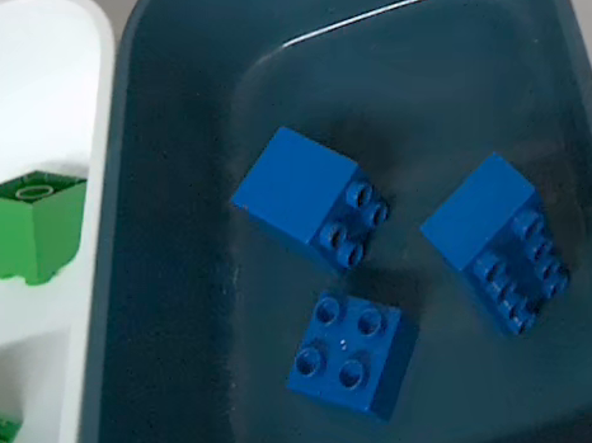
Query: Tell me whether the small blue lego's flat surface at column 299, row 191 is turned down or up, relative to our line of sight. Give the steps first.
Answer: Normal (right, down, forward): x=-0.40, y=-0.40, z=-0.82
Result: Up.
